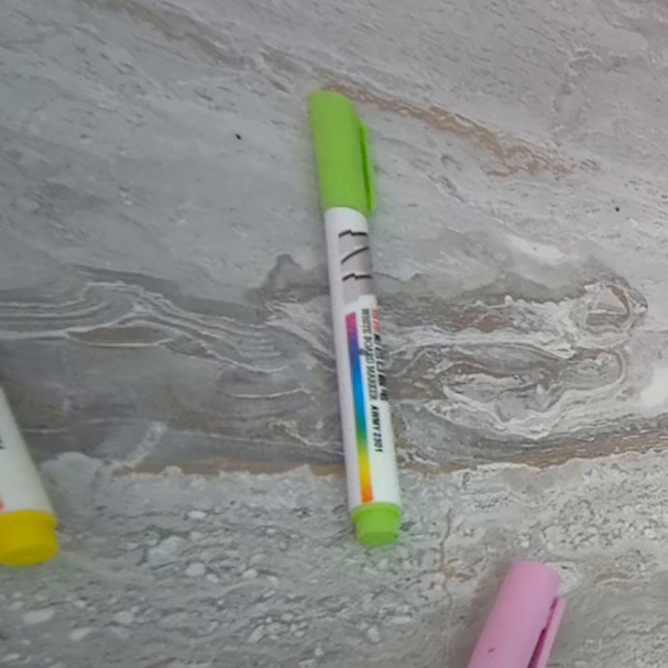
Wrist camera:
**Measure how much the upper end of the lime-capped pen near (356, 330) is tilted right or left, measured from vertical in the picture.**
6° left.

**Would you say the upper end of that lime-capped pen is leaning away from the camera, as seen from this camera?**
Yes.

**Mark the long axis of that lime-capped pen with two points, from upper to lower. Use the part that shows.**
(333, 93) and (378, 546)

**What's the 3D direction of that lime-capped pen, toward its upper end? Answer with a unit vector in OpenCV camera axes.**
[-0.01, -0.81, 0.59]

